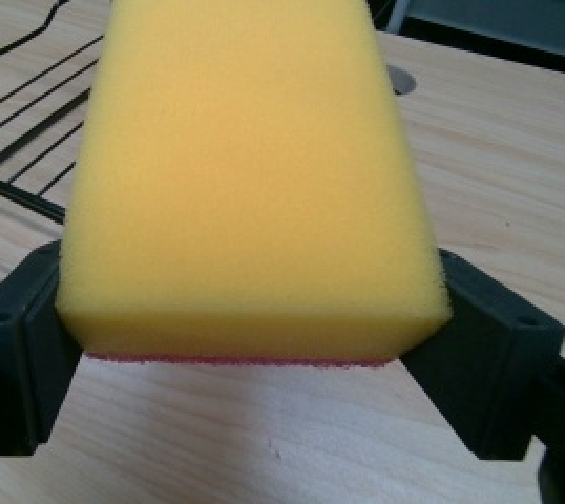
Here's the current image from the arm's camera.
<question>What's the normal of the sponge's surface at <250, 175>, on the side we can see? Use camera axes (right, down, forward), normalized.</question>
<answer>(0.16, -0.44, -0.88)</answer>
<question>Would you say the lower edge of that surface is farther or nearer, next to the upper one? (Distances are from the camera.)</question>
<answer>nearer</answer>
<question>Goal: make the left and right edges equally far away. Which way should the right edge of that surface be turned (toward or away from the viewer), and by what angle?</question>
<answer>turn it toward the viewer by 7°</answer>
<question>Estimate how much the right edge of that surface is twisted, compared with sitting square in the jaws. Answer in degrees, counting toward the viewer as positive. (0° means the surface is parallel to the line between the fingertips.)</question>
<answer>0</answer>
